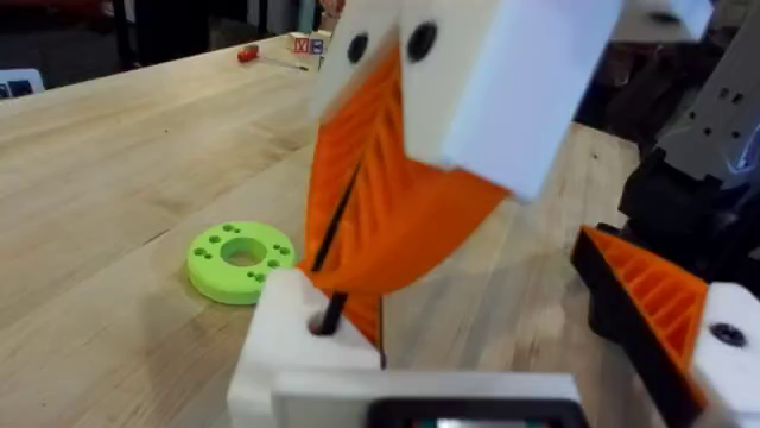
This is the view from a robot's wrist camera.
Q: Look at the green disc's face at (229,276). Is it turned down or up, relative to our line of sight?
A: Up
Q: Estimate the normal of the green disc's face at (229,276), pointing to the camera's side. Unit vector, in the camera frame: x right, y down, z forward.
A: [0.20, -0.79, -0.58]
